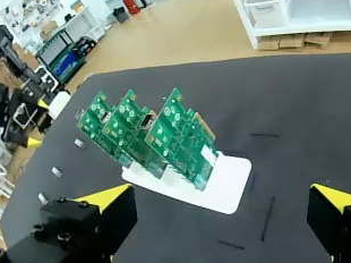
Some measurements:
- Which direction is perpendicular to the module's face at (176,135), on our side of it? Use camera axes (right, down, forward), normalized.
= [0.75, 0.10, -0.65]
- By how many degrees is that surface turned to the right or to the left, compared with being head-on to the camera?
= 49° right
